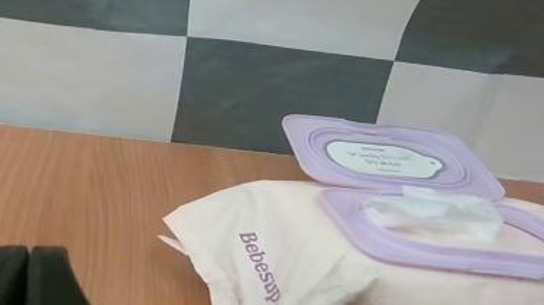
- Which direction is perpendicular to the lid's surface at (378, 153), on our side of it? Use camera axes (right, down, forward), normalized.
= x=0.27, y=-0.83, z=-0.49
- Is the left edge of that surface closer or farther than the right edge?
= Closer
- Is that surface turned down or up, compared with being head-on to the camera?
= Up
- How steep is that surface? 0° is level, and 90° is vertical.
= 3 degrees
